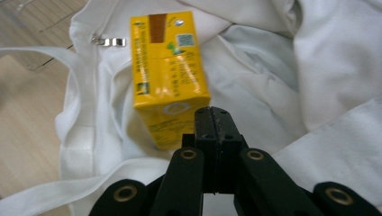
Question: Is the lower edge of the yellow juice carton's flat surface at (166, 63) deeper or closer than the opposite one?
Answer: closer

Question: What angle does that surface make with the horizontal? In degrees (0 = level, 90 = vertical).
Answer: 4°

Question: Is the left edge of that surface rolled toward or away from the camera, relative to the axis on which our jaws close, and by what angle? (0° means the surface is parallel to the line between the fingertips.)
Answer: 0°

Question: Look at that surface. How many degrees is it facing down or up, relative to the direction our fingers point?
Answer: up by 40°

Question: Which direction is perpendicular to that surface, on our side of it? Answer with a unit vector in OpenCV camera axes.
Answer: (0.01, -0.38, -0.92)

